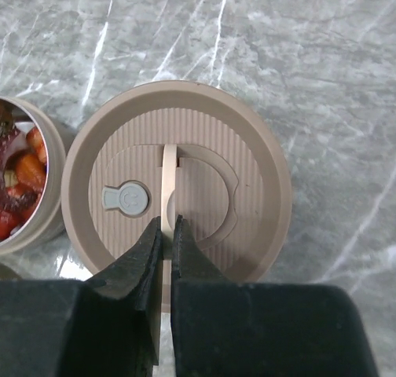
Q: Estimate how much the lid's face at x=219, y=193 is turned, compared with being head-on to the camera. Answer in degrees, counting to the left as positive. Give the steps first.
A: Normal (right, down, forward): [-0.10, 0.09, -0.99]
Result: 2
